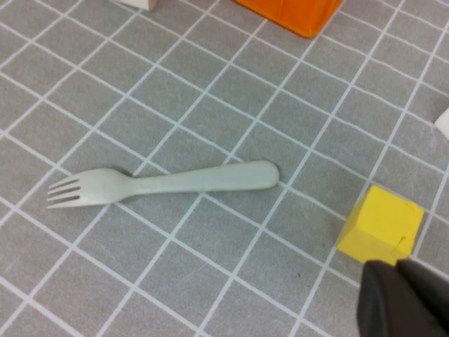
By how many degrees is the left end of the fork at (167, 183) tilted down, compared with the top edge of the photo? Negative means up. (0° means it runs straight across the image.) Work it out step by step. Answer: Ends: left (46, 192); right (279, 175)
Result: 4
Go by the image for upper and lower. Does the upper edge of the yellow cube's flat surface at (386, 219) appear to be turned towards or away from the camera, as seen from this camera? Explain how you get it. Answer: Normal (right, down, forward): x=0.12, y=-0.49, z=-0.86
Result: Away.
